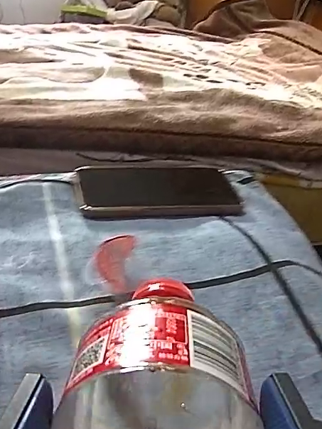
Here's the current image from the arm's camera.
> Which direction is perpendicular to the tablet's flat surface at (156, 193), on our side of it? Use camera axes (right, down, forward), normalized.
x=0.15, y=-0.81, z=-0.57
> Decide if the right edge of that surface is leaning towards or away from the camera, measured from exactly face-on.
away from the camera
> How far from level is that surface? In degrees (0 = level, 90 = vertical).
4°
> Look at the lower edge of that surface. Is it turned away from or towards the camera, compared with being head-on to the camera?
towards the camera
